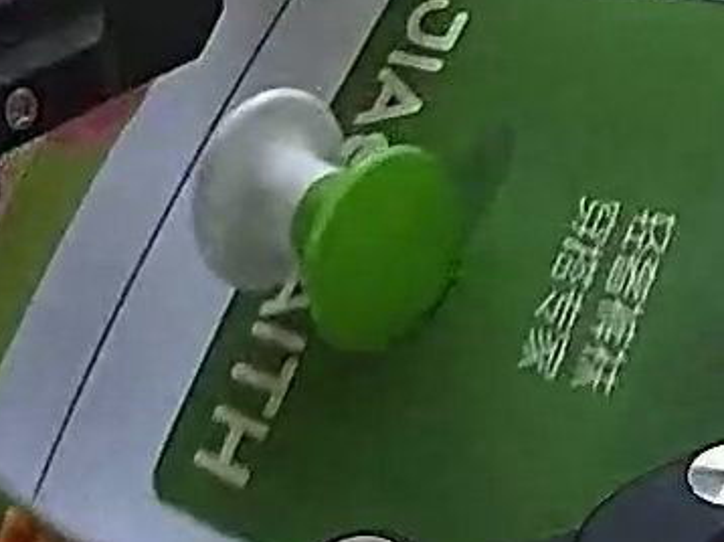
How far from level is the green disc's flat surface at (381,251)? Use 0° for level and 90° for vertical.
88°
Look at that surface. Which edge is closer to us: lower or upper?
The upper edge
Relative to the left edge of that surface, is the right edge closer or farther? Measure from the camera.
Farther
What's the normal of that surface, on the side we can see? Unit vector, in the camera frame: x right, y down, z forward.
[0.63, 0.38, -0.67]
